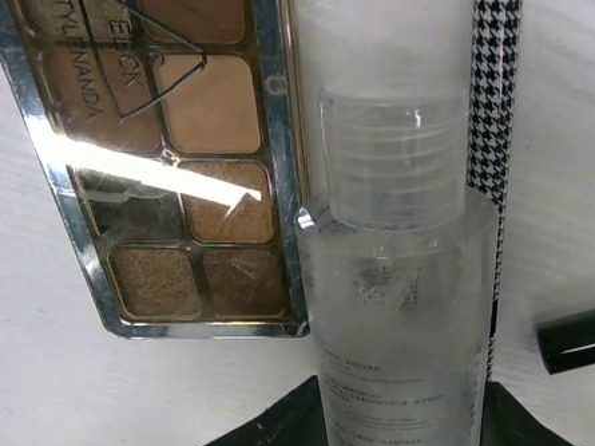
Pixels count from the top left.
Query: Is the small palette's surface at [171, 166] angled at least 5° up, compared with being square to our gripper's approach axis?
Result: yes
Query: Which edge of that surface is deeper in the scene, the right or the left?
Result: left
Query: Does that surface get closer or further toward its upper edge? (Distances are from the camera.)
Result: closer
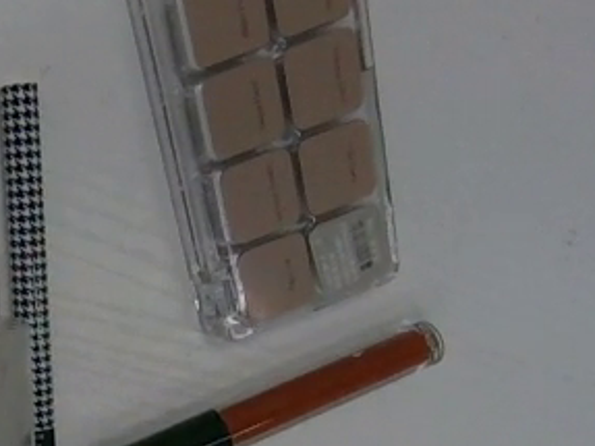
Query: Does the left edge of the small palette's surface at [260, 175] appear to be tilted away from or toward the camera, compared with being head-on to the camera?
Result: toward
